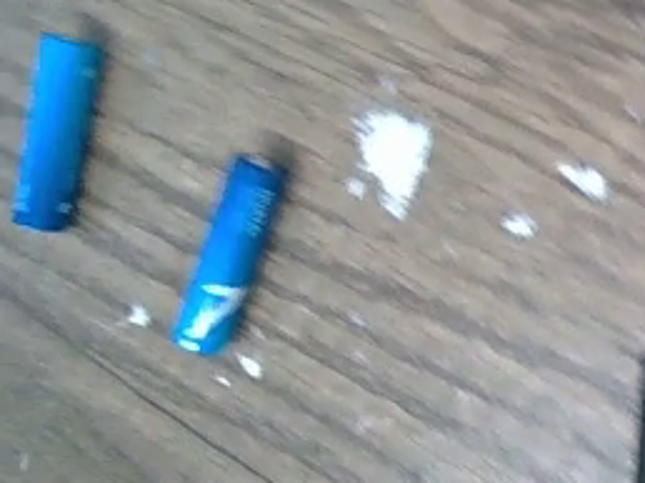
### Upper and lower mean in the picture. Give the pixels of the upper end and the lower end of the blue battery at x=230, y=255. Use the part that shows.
x=261, y=158 and x=199, y=353

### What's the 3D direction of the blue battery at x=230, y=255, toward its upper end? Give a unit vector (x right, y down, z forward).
[0.29, -0.91, -0.29]

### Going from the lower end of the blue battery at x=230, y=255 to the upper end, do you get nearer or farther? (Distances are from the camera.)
Nearer

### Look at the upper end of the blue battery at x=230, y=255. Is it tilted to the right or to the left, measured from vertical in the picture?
Right

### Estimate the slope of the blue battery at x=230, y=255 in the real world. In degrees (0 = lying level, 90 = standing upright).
1 degree

